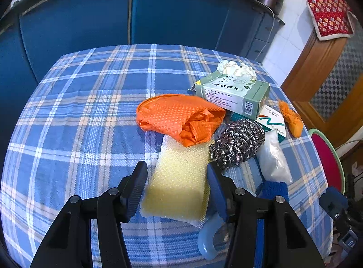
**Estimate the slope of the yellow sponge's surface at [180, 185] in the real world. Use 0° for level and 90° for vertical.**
6 degrees

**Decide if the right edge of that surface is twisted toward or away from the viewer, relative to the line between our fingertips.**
away

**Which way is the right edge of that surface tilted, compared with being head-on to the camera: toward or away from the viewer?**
away

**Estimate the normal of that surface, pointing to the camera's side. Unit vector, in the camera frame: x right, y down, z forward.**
(0.21, -0.44, -0.87)

